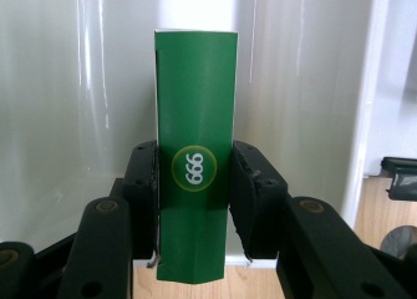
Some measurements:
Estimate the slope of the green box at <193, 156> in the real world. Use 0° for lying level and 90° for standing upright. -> 2 deg
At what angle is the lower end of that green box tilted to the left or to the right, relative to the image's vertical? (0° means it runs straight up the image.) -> 2 deg left
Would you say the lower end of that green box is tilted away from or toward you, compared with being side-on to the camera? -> away
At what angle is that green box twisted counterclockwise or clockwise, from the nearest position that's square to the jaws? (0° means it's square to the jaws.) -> 0 deg
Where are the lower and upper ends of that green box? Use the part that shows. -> <189, 282> and <197, 31>
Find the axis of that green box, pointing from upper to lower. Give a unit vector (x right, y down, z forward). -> (-0.04, 0.98, 0.21)
